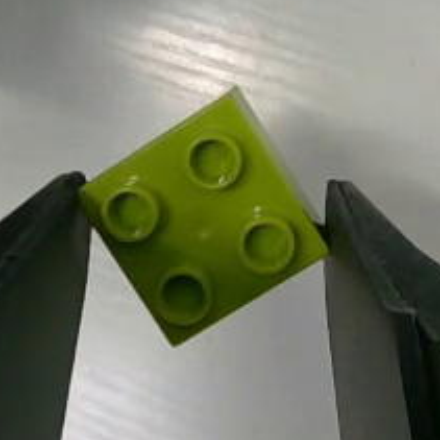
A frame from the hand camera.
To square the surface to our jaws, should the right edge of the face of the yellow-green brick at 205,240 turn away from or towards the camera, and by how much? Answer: turn it away from the camera by 4 degrees
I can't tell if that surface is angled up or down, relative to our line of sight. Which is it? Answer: down
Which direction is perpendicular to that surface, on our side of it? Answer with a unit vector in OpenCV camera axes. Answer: x=-0.10, y=0.19, z=-0.98
